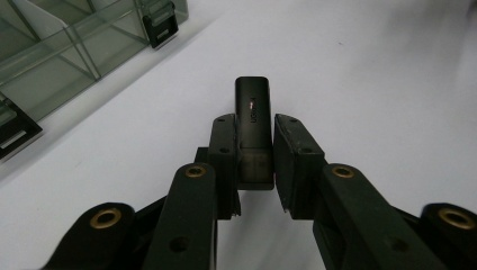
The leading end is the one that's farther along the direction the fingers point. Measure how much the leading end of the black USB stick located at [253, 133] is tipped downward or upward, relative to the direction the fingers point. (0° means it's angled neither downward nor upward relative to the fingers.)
Up by 44 degrees
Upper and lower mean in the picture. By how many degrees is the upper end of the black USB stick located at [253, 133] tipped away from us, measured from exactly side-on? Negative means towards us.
31
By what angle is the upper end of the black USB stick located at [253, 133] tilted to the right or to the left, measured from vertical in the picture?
Left by 5 degrees
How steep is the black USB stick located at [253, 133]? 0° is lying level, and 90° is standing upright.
5 degrees
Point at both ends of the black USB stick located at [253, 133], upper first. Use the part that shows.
[249, 76] and [258, 190]
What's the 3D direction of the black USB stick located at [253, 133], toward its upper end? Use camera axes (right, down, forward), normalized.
(-0.04, -0.88, 0.48)
